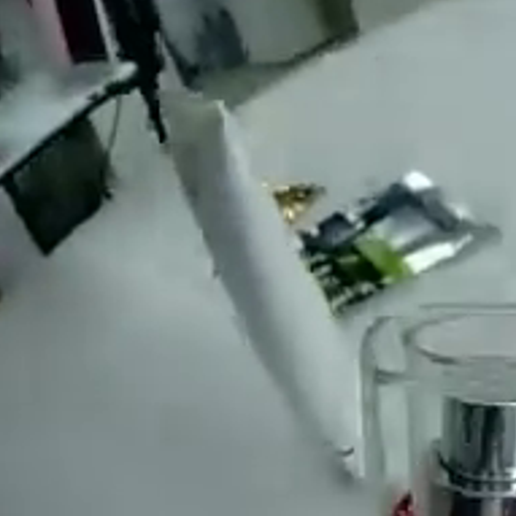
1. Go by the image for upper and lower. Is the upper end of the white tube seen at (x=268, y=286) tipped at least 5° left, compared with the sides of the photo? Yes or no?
Yes.
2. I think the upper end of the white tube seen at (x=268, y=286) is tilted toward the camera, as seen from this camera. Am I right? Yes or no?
Yes.
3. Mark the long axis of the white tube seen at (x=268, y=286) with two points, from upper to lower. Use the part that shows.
(x=188, y=101) and (x=364, y=466)
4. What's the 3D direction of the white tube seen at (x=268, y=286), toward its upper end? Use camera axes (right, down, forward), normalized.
(-0.38, -0.77, -0.51)
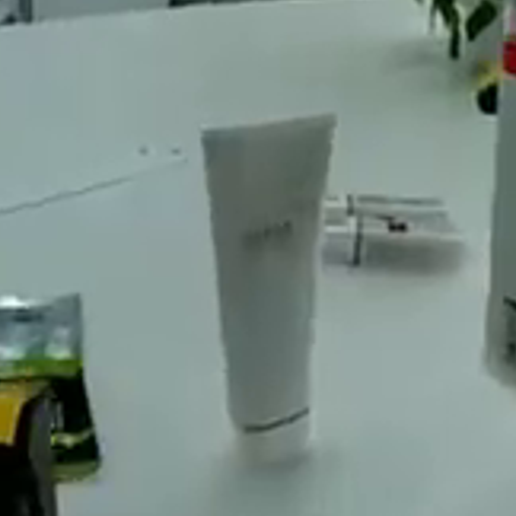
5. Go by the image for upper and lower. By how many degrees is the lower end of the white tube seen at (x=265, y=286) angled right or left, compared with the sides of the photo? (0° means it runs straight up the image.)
Right by 1°.
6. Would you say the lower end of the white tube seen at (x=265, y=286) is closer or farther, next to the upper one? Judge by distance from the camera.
Farther.
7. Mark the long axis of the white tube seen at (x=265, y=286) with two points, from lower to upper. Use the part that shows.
(x=272, y=457) and (x=267, y=113)
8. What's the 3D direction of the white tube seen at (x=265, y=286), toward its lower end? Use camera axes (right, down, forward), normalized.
(0.00, 0.86, 0.52)
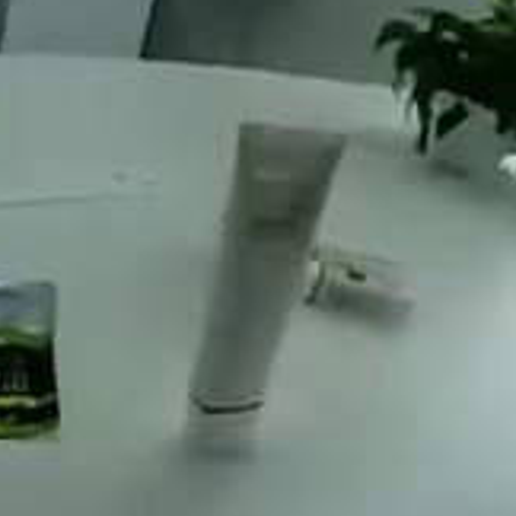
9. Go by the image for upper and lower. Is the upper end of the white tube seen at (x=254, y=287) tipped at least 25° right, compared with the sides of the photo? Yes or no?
No.
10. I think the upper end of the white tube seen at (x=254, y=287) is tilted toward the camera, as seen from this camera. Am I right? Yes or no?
Yes.
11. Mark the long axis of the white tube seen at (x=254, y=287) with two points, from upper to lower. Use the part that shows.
(x=296, y=123) and (x=213, y=450)
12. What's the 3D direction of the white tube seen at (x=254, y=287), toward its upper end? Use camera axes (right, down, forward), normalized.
(0.23, -0.89, -0.40)
